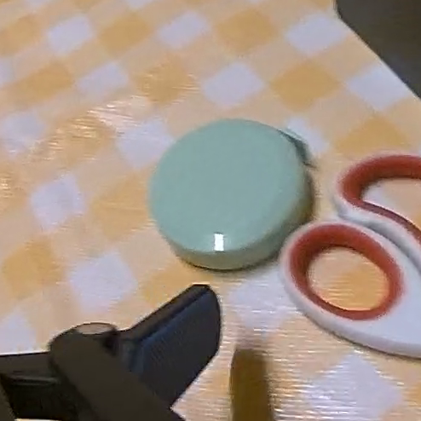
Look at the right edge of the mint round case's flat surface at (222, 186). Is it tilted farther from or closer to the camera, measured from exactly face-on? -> closer
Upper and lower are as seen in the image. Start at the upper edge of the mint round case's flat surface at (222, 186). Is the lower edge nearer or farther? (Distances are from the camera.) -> nearer
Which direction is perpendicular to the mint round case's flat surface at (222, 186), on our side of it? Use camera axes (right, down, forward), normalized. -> (-0.33, -0.53, -0.78)
